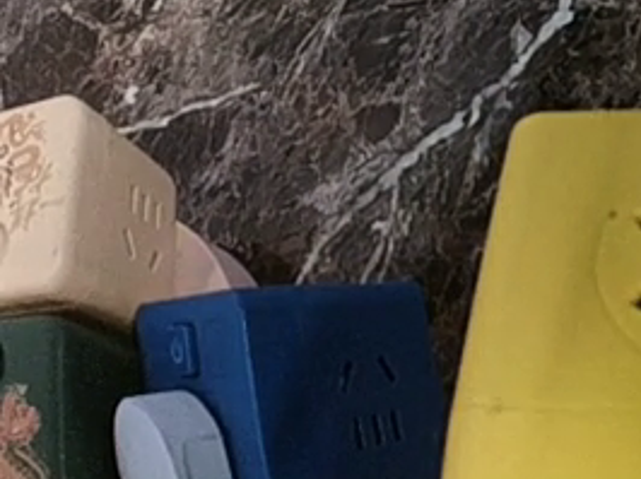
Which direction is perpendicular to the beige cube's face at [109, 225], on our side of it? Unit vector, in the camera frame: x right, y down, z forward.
(0.88, -0.15, -0.45)
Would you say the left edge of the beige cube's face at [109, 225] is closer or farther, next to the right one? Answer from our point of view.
Closer
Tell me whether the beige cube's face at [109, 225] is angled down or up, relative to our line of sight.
Up
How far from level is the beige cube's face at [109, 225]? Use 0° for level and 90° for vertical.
85 degrees
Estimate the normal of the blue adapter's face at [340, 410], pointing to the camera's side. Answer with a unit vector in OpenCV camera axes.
(0.59, -0.15, -0.79)
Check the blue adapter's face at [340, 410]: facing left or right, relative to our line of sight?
Right
